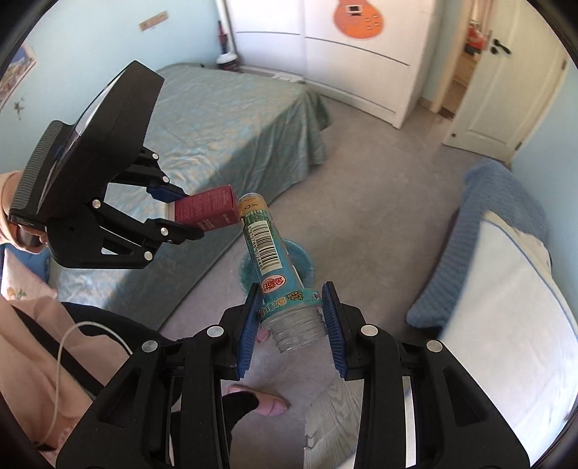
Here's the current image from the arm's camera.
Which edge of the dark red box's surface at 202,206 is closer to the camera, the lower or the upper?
lower
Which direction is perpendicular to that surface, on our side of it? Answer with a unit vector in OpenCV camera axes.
x=-0.06, y=-0.36, z=-0.93
